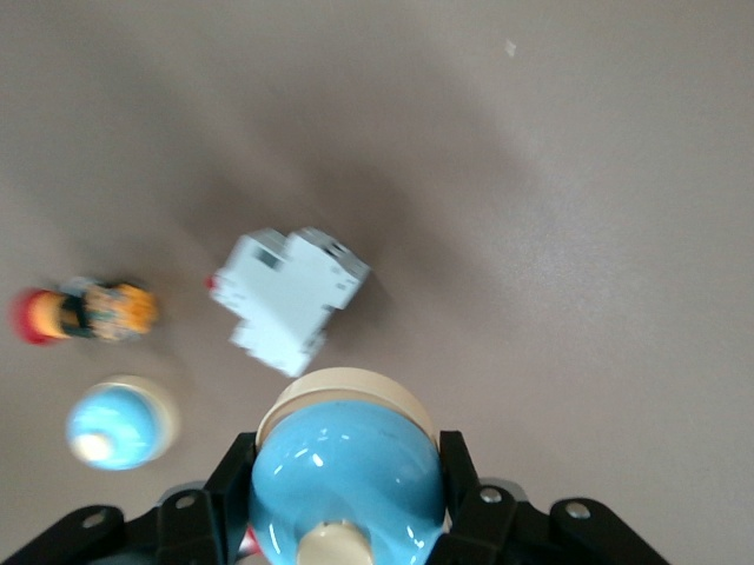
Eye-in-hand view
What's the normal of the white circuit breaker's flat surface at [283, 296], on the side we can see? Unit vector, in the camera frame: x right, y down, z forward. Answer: x=-0.17, y=0.23, z=-0.96
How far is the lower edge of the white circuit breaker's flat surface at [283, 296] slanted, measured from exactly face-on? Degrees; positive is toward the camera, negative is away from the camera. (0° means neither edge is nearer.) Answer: -16
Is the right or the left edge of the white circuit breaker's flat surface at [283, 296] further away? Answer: the left edge
